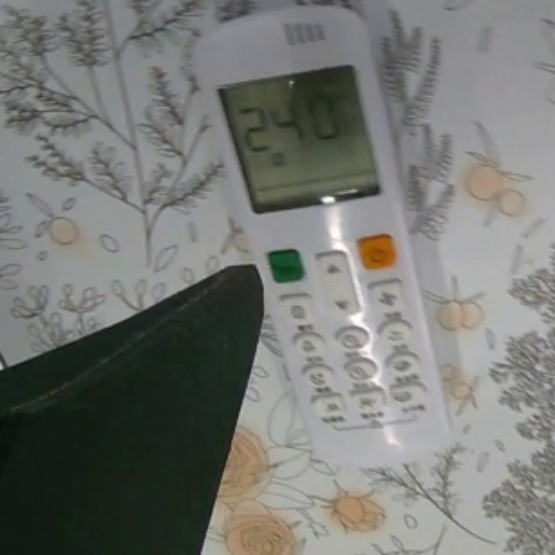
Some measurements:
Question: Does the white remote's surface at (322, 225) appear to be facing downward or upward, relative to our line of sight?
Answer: downward

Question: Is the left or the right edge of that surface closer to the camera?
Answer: the right edge

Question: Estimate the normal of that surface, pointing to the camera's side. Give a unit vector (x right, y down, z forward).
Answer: [-0.21, 0.46, -0.86]

